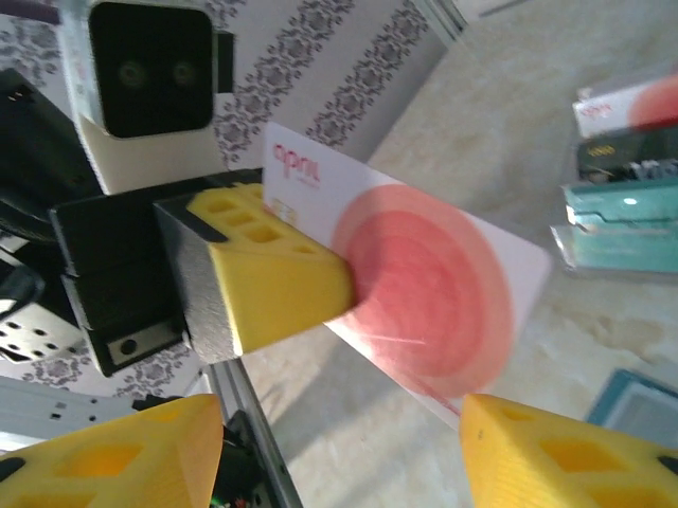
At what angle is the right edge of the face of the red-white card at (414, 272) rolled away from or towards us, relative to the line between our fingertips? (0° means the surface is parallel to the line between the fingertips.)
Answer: 45° towards us.
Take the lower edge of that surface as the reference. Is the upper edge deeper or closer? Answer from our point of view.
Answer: Closer.
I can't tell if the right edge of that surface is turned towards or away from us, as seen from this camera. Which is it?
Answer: Towards us.
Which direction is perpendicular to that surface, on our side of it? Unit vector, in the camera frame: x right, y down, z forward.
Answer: x=-0.70, y=0.29, z=-0.65
